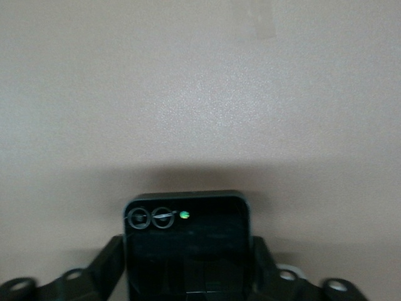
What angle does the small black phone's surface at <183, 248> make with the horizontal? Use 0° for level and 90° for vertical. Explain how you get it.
Normal (right, down, forward): (-0.05, -0.01, -1.00)
Up: (-0.04, 0.02, -1.00)
Result: 2 degrees.
